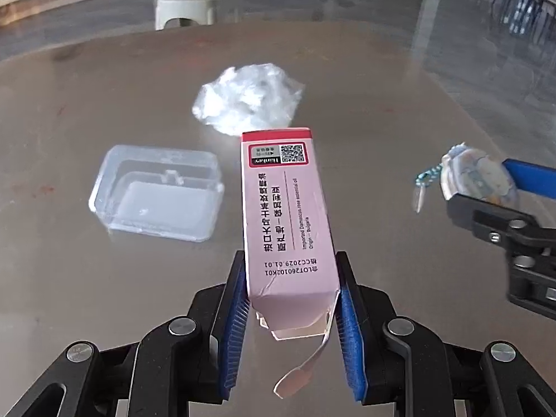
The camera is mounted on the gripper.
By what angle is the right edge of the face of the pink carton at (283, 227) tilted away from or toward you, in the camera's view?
away from me by 2°
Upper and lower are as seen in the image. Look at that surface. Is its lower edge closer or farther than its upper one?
closer
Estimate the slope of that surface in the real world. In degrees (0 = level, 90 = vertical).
7°
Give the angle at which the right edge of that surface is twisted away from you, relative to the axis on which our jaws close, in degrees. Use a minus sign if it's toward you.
2
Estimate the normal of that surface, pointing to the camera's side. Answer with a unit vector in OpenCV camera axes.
[0.02, -0.55, -0.83]
